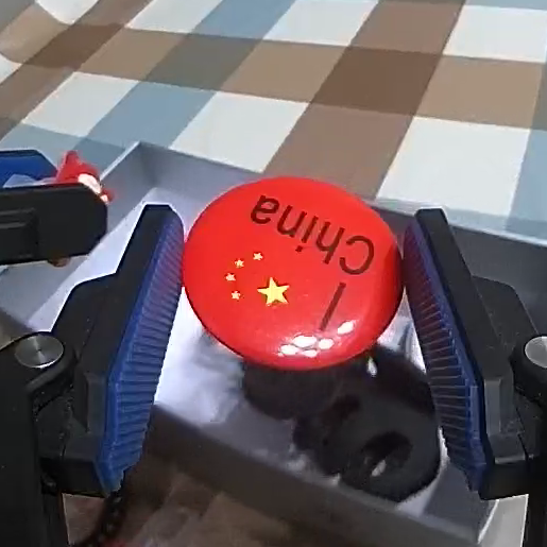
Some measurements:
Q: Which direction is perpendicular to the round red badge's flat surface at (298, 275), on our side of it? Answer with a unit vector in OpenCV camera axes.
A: (0.04, -0.45, -0.89)
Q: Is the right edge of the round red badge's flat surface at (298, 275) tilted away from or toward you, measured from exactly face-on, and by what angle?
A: 5° away
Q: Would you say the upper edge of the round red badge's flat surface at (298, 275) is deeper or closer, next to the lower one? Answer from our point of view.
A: deeper
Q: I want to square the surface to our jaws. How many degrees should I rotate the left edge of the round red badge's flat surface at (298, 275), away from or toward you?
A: turn it 4° away from me
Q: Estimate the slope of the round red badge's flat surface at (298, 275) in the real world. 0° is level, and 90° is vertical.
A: 19°
